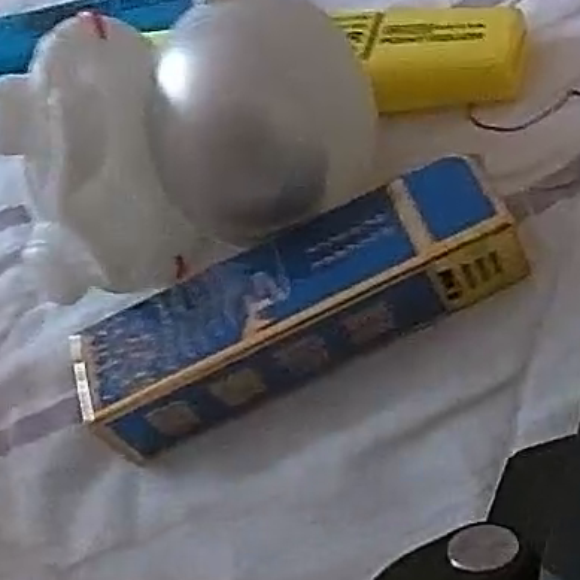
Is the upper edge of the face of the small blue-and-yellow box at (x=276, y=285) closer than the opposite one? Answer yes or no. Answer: No
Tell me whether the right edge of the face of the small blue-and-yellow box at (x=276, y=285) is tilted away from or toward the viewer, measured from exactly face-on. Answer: Toward
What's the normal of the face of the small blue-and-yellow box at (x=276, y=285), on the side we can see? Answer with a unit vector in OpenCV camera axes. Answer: x=-0.36, y=-0.57, z=-0.74
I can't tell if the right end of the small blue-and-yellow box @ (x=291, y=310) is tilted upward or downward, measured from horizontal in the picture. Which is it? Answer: Up
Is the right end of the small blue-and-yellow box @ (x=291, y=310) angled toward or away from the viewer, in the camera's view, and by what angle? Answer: 7° toward
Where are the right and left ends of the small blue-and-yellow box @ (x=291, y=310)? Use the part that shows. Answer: (x=505, y=204) and (x=81, y=415)
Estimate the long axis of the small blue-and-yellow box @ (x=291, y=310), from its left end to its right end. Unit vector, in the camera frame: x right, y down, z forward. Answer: x=0.89, y=-0.44, z=-0.11
